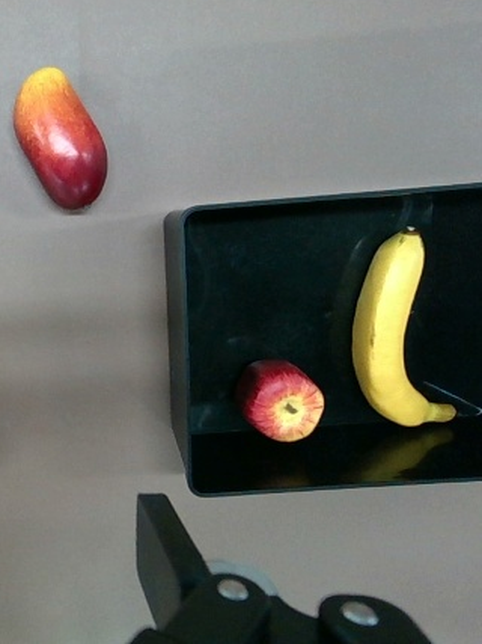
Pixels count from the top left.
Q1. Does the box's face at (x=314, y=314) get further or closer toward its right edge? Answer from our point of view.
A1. further

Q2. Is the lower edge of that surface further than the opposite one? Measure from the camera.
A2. yes

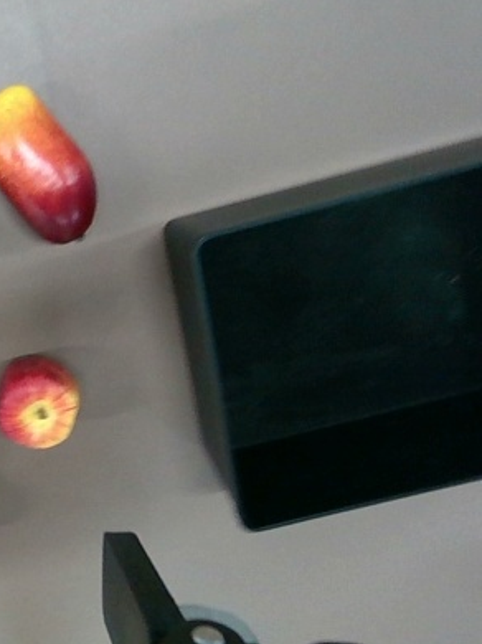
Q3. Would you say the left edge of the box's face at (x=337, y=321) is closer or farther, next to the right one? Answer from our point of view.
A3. closer

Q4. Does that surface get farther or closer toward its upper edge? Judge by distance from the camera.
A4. closer

